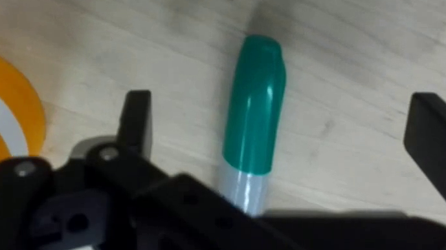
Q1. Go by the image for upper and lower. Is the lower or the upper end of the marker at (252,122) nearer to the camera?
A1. Upper

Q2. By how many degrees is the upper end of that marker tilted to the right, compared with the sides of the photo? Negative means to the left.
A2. 9

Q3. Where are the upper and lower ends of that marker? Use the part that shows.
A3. (266,36) and (238,213)

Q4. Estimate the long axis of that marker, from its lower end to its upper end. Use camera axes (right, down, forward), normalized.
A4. [0.13, -0.89, -0.44]

